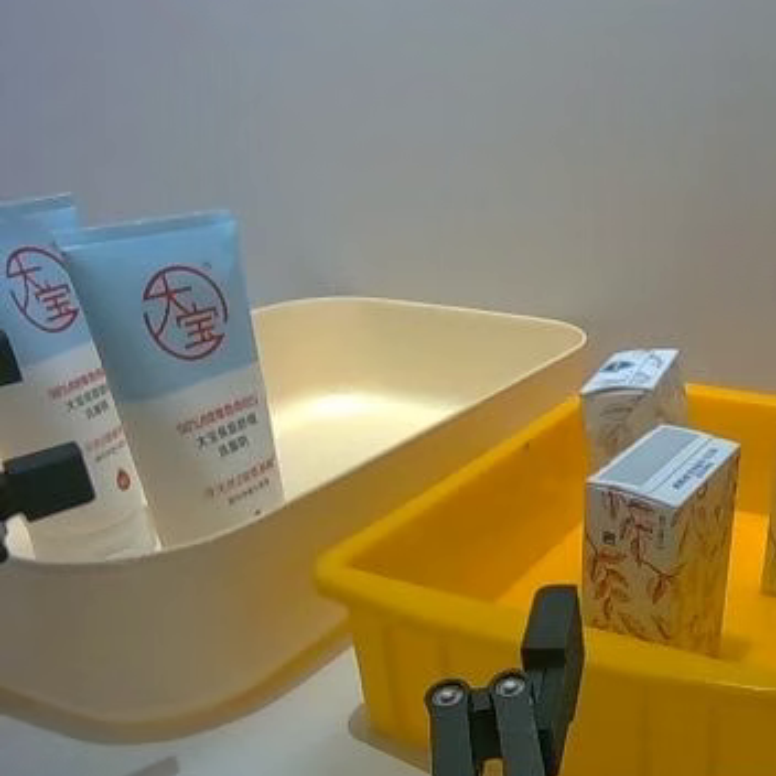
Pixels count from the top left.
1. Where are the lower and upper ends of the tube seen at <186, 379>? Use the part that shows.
<225, 533> and <146, 217>
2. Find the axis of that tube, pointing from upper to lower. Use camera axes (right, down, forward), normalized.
(0.11, 0.92, 0.38)
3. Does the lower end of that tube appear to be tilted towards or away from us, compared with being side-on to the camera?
Away
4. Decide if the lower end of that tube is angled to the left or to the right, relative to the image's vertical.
Right
